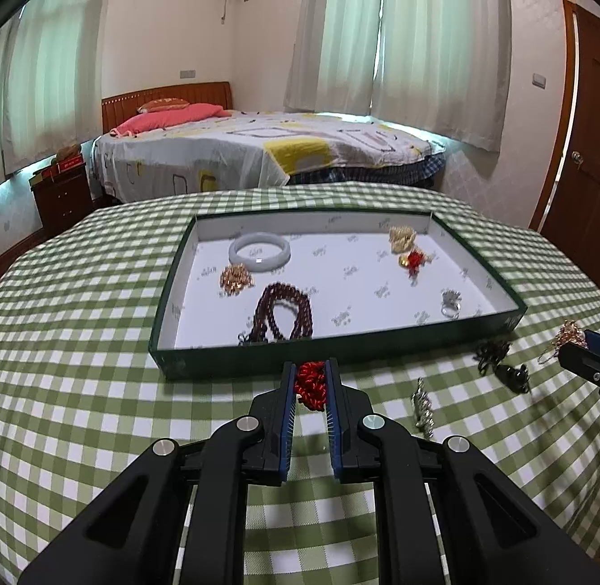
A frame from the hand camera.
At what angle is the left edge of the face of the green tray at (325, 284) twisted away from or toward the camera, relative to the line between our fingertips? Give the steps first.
Normal (right, down, forward): (0.04, -0.77, -0.64)
Line between the fingertips: (1.00, 0.01, -0.03)
Result: 3 degrees toward the camera

